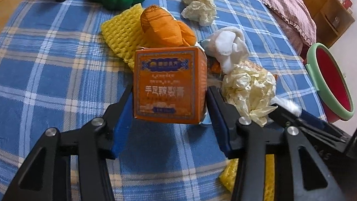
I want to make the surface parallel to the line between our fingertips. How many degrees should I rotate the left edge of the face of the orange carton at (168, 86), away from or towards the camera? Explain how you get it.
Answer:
Normal (right, down, forward): x=-0.26, y=0.12, z=-0.96
Line between the fingertips: x=1.00, y=0.00, z=0.04
Result: turn it 17° towards the camera
